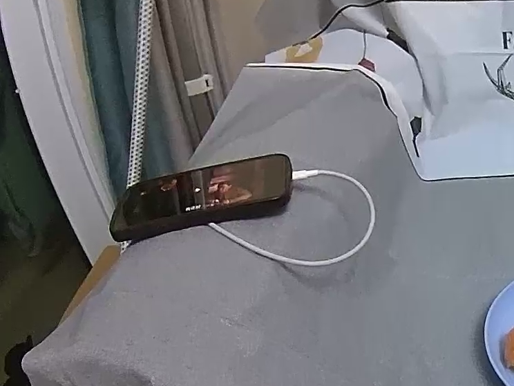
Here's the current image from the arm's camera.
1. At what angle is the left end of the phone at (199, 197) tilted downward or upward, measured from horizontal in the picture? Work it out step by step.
Ends: left (108, 220); right (293, 177)
Result: 13° downward
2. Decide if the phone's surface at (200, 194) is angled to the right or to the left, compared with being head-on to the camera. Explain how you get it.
Normal (right, down, forward): [-0.20, -0.83, -0.52]
Result: To the left
